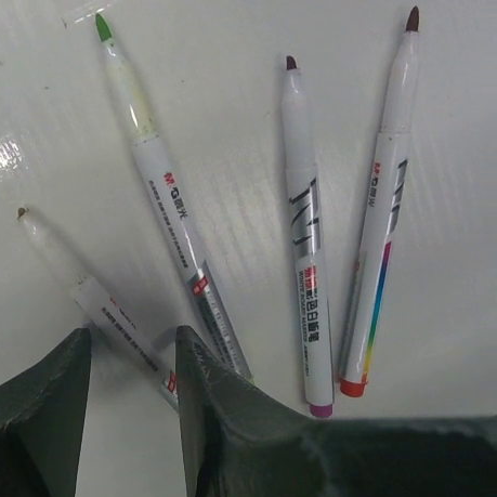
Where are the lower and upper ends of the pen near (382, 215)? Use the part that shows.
(350, 396) and (417, 6)
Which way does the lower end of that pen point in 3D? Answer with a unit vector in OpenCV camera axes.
x=-0.07, y=0.97, z=0.25
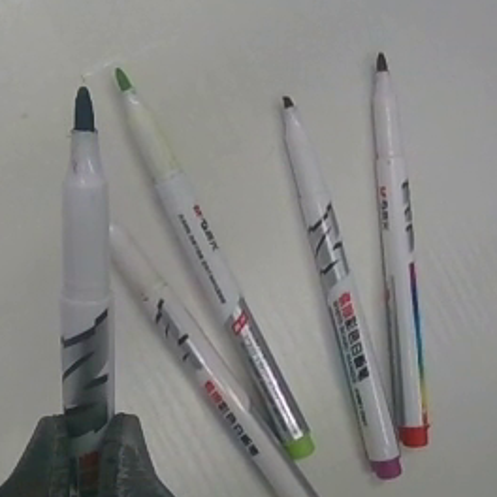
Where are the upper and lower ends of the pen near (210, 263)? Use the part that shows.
(114, 70) and (306, 456)
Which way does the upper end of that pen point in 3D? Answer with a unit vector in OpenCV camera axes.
x=-0.43, y=-0.89, z=-0.14
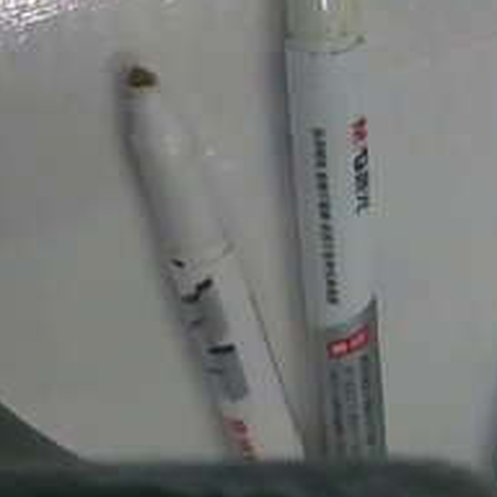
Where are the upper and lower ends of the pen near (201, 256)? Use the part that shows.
(136, 67) and (272, 462)
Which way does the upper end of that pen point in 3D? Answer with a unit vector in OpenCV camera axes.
x=-0.22, y=-0.77, z=-0.60
